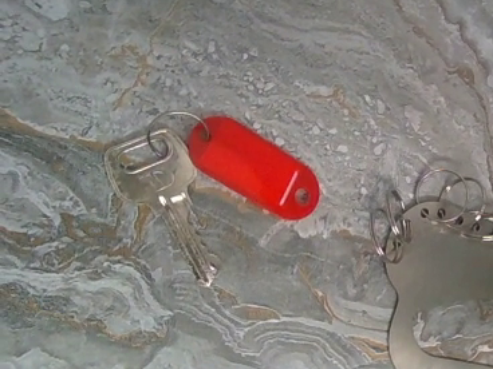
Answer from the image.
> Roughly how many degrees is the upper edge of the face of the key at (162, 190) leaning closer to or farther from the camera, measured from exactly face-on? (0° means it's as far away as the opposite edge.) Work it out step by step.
Normal (right, down, forward): (0.23, 0.02, -0.97)
Result: 2 degrees closer
